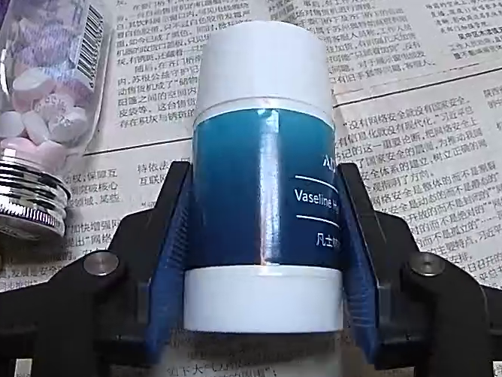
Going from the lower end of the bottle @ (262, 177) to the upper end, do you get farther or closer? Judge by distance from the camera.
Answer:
Farther
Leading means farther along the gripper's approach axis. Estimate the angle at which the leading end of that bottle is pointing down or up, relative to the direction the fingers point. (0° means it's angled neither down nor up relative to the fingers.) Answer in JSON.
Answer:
{"direction": "up", "degrees": 40}
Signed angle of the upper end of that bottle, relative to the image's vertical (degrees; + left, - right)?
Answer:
-1
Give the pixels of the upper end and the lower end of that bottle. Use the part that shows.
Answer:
(266, 21) and (258, 332)
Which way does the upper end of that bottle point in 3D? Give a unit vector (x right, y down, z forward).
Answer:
x=0.03, y=-0.95, z=0.32
